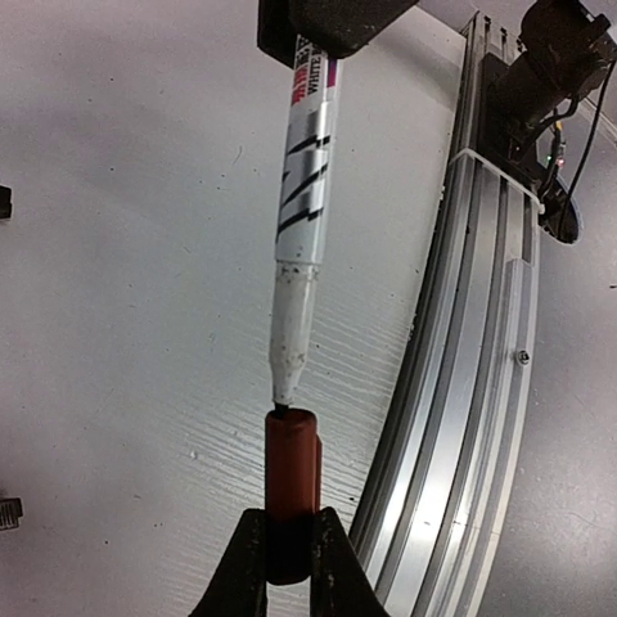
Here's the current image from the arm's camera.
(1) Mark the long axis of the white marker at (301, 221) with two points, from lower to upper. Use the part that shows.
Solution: (282, 404) and (321, 38)
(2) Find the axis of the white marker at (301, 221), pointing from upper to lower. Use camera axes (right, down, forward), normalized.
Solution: (-0.11, 0.98, 0.14)
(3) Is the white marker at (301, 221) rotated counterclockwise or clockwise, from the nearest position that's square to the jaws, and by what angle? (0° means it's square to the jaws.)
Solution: 7° clockwise
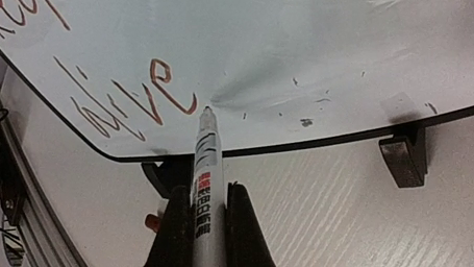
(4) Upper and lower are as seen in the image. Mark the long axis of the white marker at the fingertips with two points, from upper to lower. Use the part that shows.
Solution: (206, 107) and (211, 266)
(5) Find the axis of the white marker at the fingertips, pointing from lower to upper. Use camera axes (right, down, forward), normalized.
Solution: (-0.09, -0.38, 0.92)
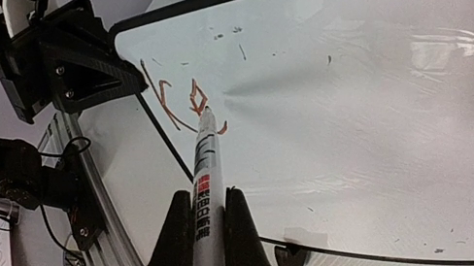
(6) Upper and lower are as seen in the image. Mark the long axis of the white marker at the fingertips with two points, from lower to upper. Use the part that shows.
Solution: (210, 265) and (207, 107)
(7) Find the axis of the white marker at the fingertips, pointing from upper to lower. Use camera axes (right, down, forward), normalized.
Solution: (0.09, 0.46, -0.88)
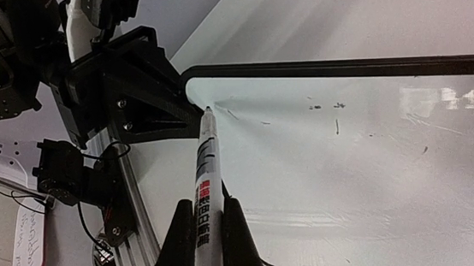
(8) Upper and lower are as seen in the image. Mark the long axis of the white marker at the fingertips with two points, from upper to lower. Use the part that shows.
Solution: (207, 107) and (209, 265)
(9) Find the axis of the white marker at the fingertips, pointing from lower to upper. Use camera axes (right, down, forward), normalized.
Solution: (-0.09, -0.51, 0.86)
